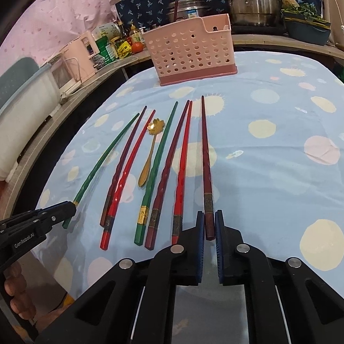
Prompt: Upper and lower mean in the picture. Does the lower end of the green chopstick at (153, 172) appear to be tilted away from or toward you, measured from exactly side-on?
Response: toward me

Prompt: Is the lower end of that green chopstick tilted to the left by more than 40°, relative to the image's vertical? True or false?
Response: false

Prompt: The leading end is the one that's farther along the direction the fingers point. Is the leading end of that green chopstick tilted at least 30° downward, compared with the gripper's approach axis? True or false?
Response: false

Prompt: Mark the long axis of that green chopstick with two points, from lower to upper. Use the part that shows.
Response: (137, 245) and (177, 101)

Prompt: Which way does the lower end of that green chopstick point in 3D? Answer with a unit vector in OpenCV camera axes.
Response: x=-0.17, y=0.80, z=-0.57

